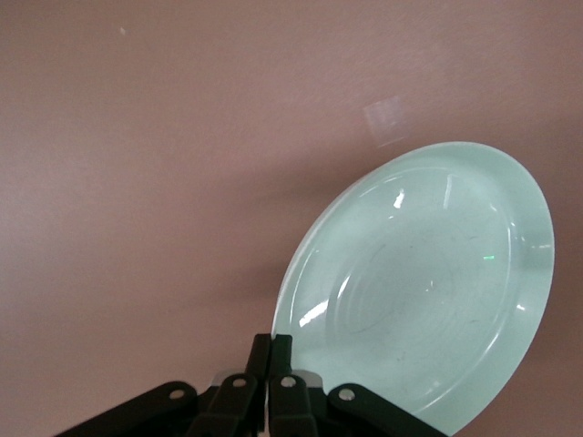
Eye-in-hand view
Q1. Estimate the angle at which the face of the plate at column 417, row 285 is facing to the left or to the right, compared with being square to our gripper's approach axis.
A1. To the right by 11°.

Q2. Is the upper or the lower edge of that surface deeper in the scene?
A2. The lower edge.

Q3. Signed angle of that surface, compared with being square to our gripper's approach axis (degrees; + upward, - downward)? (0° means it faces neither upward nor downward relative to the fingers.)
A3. -12

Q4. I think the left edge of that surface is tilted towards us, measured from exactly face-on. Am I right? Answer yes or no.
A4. Yes.

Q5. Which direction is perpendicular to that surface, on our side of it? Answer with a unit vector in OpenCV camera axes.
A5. (0.18, 0.27, -0.95)

